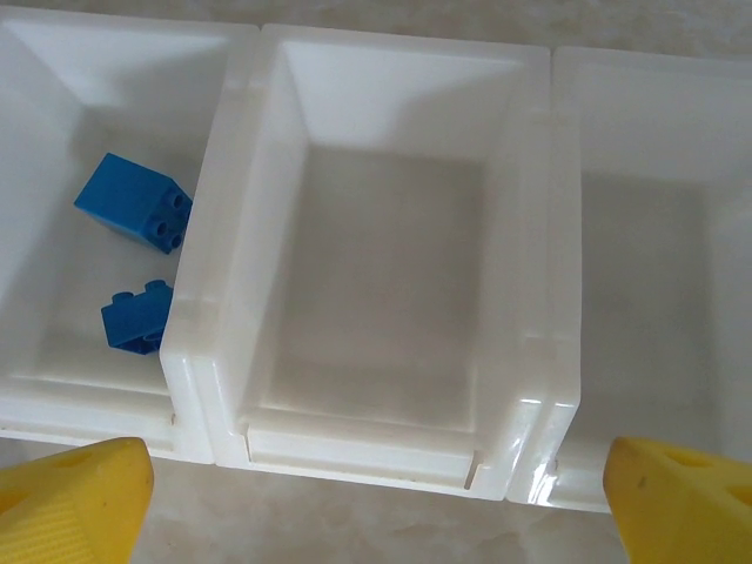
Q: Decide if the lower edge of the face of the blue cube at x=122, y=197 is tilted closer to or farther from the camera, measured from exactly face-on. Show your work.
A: Normal (right, down, forward): [-0.02, -0.25, -0.97]
Result: closer
